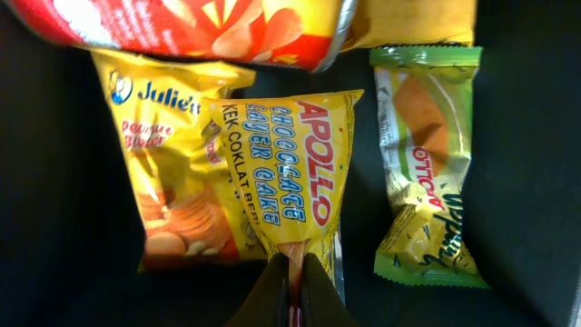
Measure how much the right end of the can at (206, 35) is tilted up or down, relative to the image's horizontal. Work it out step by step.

Ends: right (351, 43); left (16, 24)
Result: 3° down.

